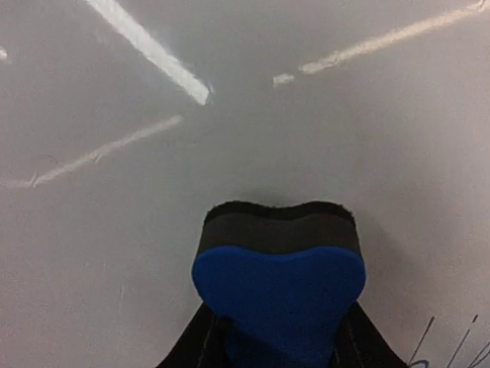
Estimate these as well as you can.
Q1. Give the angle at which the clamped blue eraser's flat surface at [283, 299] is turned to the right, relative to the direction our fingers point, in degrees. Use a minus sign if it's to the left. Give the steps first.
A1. Normal (right, down, forward): x=-0.10, y=0.43, z=-0.90
Fingers: x=0.07, y=-0.58, z=0.81
Result: -1

